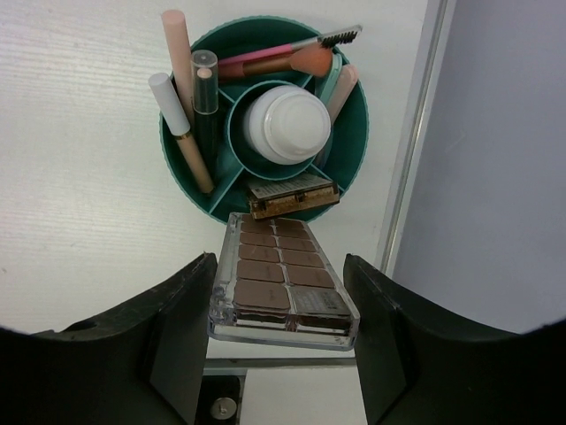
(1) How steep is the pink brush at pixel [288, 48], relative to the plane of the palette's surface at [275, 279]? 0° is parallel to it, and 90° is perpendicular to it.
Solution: 12°.
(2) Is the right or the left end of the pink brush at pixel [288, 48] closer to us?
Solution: Right.
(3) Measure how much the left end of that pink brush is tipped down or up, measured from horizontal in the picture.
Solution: 12° down.
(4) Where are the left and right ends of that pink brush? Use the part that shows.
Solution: [218, 63] and [361, 32]
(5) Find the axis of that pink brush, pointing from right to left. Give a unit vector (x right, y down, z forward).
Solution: [-0.89, -0.02, 0.45]
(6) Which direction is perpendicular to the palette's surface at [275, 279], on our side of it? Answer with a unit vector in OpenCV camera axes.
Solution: [0.13, -0.96, -0.24]
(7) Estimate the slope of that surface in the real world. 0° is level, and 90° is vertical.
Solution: 89°.
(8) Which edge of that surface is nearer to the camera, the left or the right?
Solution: Left.
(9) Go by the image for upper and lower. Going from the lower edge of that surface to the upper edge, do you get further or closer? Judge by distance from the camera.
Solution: Further.
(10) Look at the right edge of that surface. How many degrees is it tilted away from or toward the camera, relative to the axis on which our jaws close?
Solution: 8° away.
